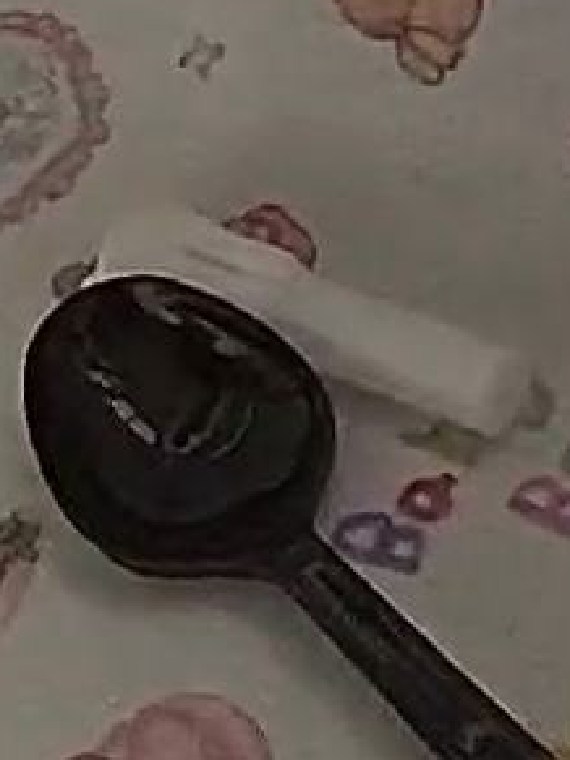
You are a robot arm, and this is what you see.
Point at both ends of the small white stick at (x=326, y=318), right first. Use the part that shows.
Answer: (x=538, y=426) and (x=116, y=209)
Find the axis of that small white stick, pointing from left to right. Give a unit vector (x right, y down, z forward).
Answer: (0.78, 0.41, -0.47)
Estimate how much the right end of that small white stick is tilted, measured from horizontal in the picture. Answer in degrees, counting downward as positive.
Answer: 27
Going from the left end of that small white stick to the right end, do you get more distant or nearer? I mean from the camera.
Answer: nearer
